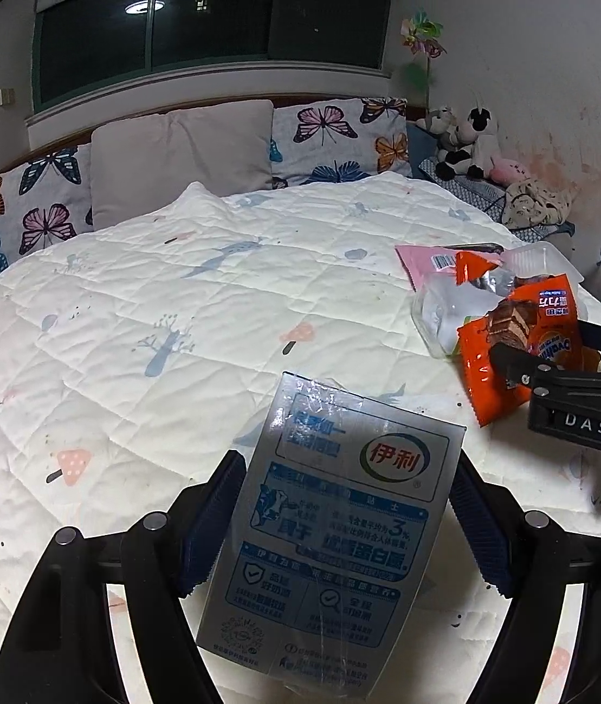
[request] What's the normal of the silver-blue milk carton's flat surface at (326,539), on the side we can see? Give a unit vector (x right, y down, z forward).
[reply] x=-0.13, y=-0.46, z=-0.88
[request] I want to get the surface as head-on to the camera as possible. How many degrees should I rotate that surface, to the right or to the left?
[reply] Turn it 4° right
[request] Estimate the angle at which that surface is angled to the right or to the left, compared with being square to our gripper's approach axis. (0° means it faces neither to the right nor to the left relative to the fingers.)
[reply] 3° left
